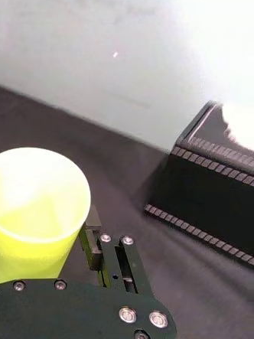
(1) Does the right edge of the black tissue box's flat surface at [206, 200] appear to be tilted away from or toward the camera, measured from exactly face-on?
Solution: Toward.
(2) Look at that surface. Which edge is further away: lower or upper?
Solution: Lower.
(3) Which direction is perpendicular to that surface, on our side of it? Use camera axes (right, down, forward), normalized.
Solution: (-0.39, 0.42, -0.82)
